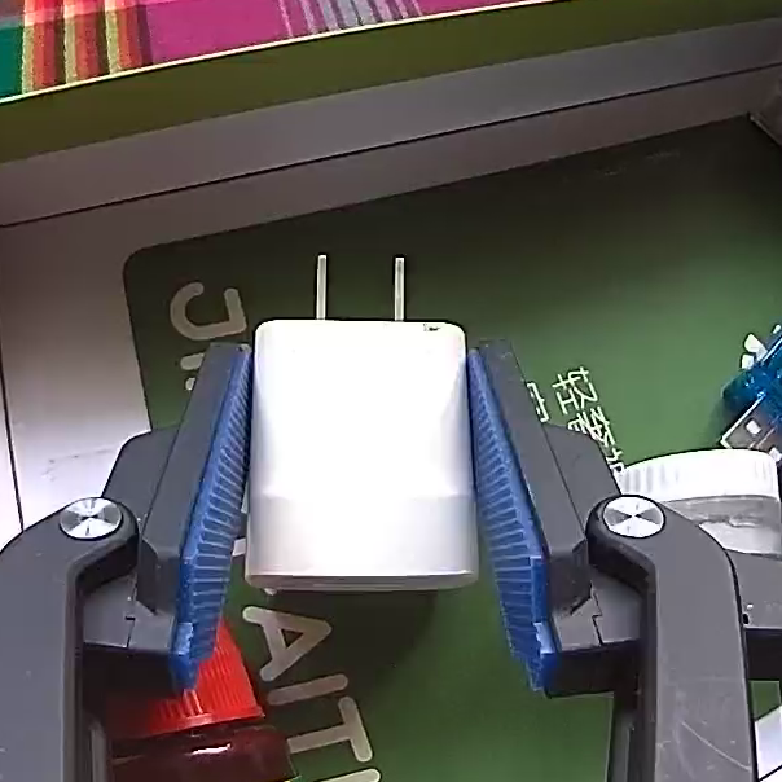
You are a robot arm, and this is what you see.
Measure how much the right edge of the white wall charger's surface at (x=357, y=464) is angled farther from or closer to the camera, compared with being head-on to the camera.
5 degrees farther from the camera
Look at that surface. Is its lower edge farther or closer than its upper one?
Closer
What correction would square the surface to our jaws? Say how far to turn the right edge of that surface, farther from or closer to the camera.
Turn it 3 degrees closer to the camera
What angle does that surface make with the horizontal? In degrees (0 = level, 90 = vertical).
1 degree
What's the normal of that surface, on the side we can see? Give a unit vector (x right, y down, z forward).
[0.11, -0.34, -0.93]
